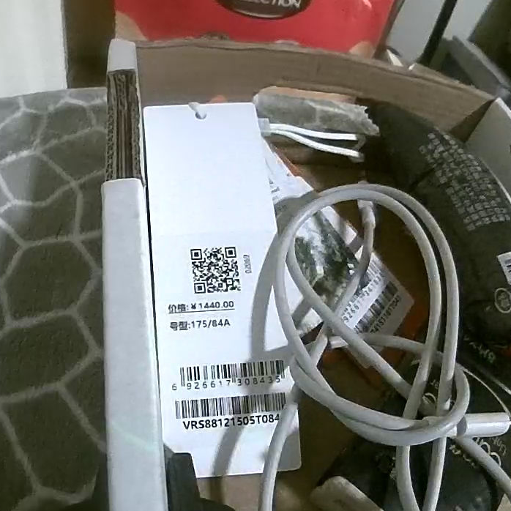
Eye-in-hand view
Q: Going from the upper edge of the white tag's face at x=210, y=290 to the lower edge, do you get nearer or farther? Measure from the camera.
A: Nearer.
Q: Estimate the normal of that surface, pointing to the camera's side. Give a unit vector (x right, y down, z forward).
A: [0.11, -0.35, -0.93]
